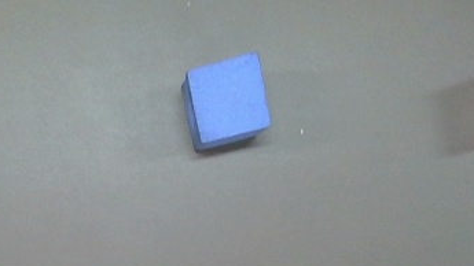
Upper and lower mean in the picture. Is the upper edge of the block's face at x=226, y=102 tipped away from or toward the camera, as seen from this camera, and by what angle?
11° away

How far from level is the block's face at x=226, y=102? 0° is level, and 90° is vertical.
2°

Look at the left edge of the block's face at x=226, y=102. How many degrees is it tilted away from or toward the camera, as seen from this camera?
6° toward

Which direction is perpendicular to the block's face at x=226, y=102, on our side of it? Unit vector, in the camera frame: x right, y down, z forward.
x=0.13, y=-0.13, z=-0.98

